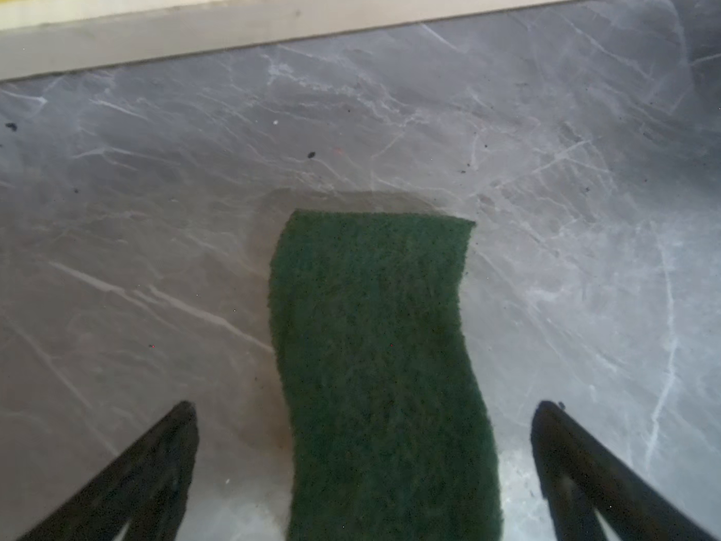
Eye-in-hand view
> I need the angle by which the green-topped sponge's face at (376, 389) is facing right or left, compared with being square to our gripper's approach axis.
1° right
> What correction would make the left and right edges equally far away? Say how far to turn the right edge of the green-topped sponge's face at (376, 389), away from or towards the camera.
turn it 3° towards the camera
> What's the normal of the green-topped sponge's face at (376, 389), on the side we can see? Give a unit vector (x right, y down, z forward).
x=0.01, y=-0.06, z=-1.00
